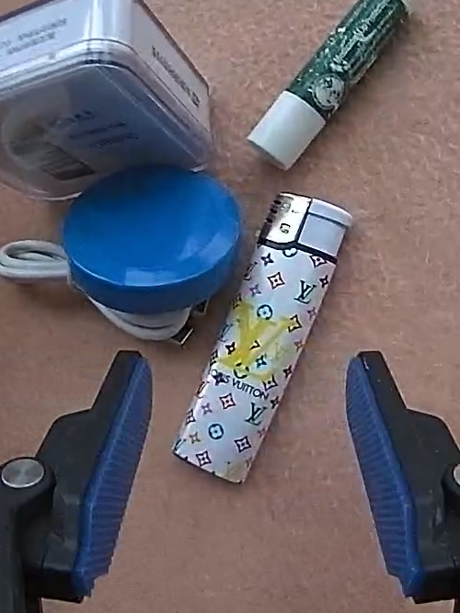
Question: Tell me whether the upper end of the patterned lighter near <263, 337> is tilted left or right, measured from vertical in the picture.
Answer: Right

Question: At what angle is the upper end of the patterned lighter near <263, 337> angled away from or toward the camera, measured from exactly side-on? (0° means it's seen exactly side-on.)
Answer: 4° toward

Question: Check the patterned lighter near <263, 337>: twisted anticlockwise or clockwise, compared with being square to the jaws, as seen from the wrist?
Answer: Clockwise

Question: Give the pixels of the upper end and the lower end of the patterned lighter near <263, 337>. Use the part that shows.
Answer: <318, 198> and <205, 473>

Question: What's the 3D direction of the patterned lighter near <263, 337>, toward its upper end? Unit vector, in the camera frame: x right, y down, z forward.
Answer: [0.38, -0.93, -0.03]

